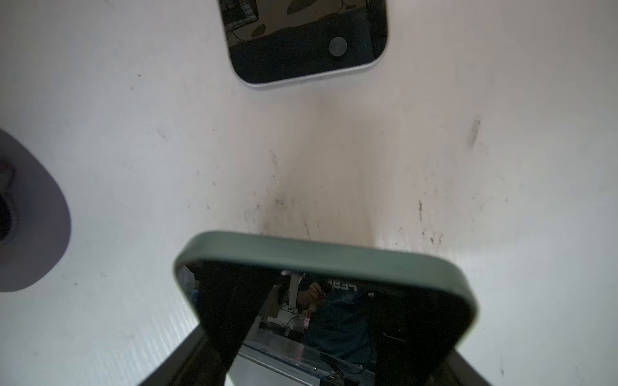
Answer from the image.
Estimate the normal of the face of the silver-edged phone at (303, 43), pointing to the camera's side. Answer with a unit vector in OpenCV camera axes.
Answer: (-0.04, 0.22, -0.97)
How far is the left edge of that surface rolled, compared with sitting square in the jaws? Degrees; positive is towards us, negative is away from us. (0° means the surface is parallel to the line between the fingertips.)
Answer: -1
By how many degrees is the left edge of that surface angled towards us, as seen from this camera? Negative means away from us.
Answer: -4
